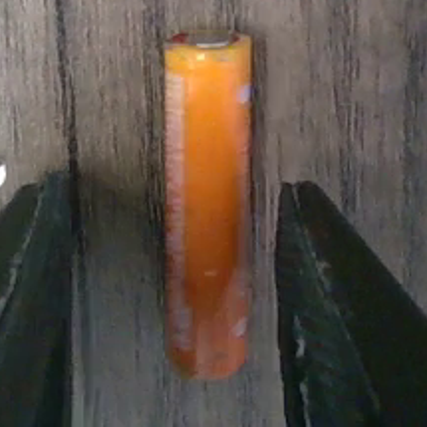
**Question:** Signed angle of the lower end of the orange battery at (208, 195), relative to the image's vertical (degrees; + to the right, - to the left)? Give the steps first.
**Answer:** Ends: lower (207, 378); upper (209, 32)
Result: 0

